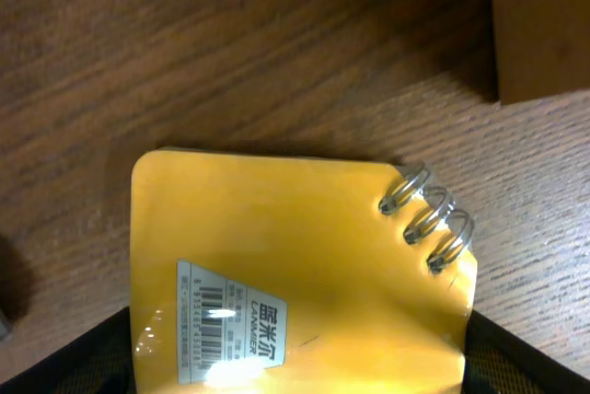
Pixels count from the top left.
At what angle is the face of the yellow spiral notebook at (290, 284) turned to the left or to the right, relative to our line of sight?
1 degree left.
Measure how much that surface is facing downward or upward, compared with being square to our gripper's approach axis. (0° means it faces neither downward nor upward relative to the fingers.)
24 degrees up.
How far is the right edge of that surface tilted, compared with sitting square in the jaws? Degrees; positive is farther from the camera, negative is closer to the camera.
0
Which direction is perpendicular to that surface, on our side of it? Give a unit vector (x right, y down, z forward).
(0.00, 0.04, -1.00)
